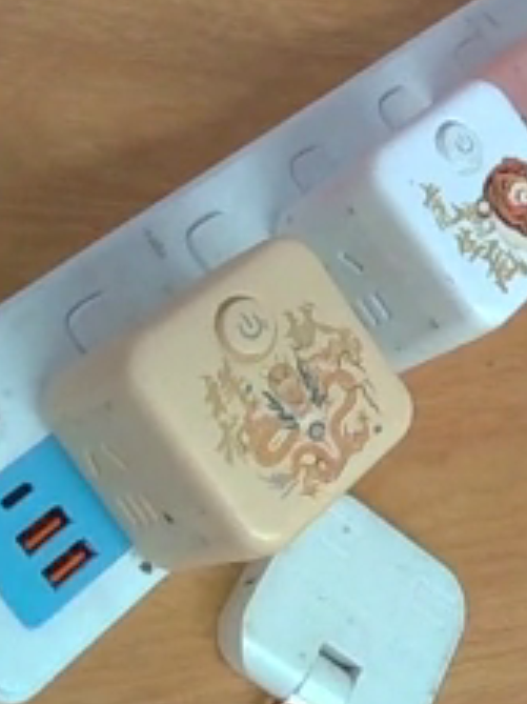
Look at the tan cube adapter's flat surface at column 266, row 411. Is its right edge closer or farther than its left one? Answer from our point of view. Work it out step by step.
Normal (right, down, forward): (0.45, -0.20, -0.87)
Result: farther
